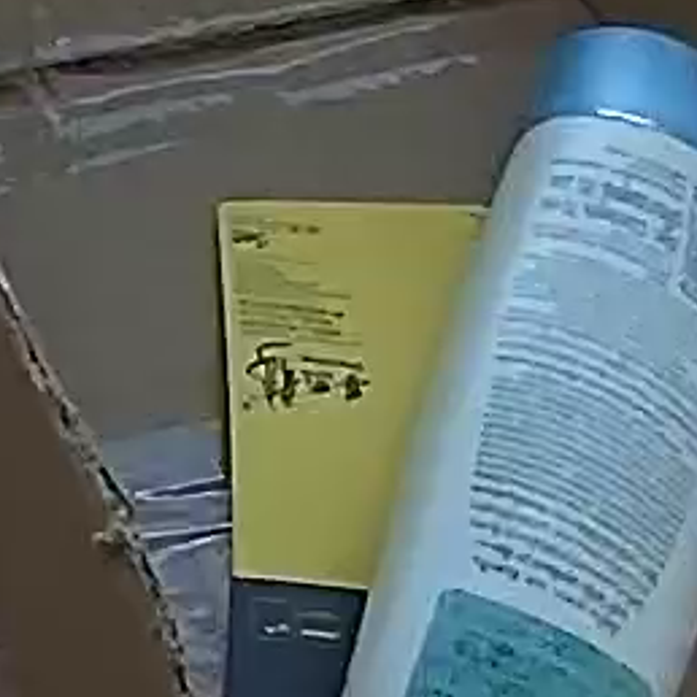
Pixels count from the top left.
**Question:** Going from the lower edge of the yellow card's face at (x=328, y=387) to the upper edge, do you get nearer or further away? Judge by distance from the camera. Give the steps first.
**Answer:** Normal (right, down, forward): [0.23, -0.63, -0.74]
Result: further away

